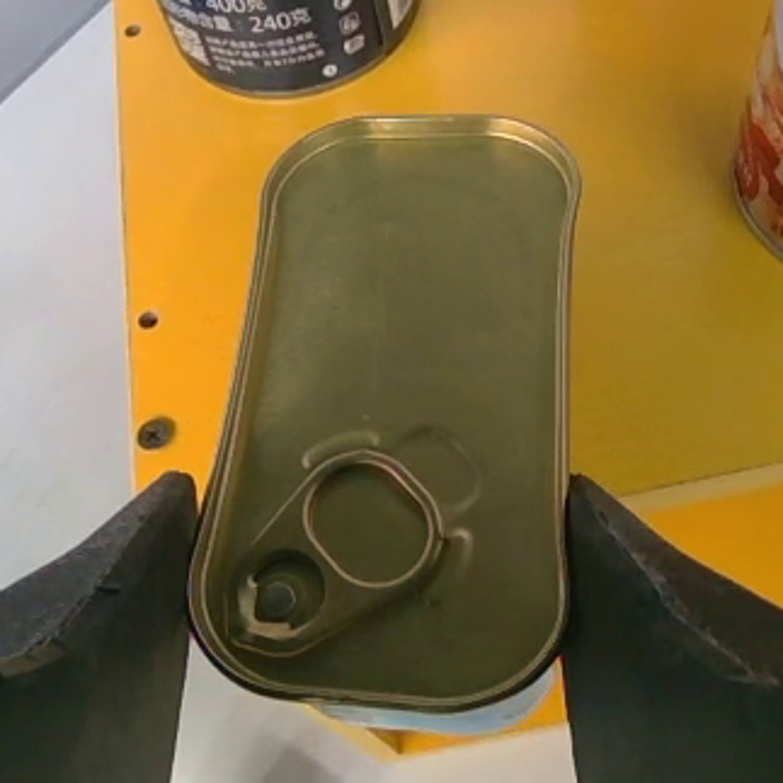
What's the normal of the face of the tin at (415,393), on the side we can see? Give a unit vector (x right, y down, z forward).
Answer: x=-0.09, y=-0.44, z=-0.89
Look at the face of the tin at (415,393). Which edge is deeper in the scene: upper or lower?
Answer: Upper.
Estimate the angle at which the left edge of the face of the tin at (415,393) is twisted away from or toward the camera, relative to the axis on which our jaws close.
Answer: 6° away.
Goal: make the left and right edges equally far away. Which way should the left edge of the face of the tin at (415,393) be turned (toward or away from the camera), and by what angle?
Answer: Turn it 4° toward the camera.
